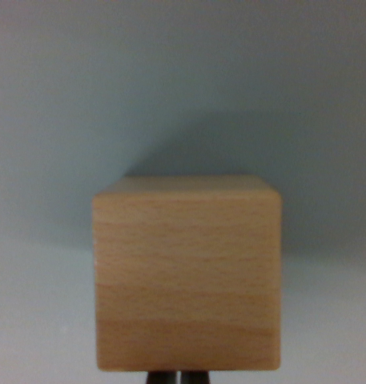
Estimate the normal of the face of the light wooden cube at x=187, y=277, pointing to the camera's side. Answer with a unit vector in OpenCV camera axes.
[-0.04, 0.07, -1.00]

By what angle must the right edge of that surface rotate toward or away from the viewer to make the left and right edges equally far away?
Turn it away from the viewer by 2°

